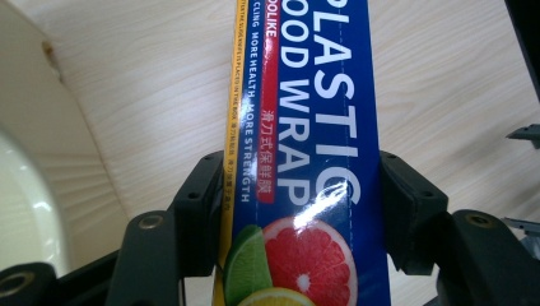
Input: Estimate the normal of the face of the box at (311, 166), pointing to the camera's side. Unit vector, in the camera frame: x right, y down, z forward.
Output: (0.12, -0.29, -0.95)
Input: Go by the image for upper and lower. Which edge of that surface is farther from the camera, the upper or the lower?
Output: The upper edge.
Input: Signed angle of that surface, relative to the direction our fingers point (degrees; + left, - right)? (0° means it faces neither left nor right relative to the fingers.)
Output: -9
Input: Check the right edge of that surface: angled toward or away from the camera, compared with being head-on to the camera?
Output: Away from the camera.
